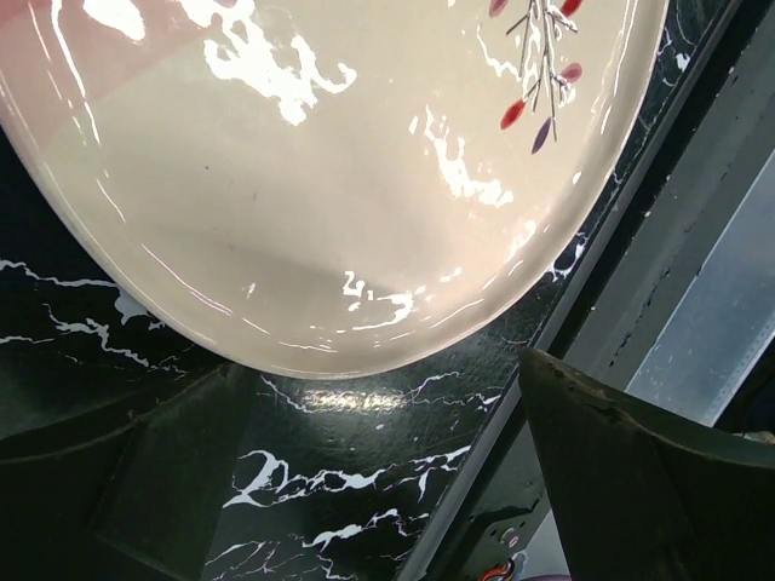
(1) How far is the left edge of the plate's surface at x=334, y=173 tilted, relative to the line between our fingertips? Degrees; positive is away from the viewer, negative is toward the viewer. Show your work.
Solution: Normal (right, down, forward): [0.57, 0.40, -0.72]
Line between the fingertips: [1.00, 0.01, 0.00]
Result: -35
